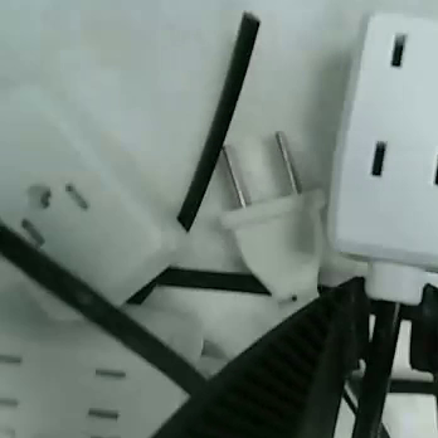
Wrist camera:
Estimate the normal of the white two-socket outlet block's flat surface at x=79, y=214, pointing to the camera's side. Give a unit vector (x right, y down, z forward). x=-0.22, y=-0.01, z=-0.98
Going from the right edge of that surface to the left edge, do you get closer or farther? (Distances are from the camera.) Farther.
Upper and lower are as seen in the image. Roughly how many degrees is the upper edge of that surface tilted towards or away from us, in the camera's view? Away by 1 deg.
